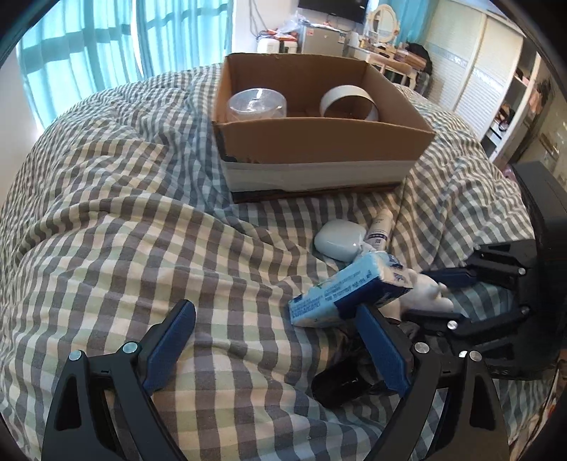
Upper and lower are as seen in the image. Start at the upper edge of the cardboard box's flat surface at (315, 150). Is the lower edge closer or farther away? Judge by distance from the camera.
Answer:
farther away
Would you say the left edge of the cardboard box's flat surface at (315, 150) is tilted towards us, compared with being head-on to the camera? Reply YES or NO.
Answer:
YES
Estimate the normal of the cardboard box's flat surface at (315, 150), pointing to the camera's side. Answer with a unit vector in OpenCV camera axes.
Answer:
x=0.18, y=0.87, z=-0.46
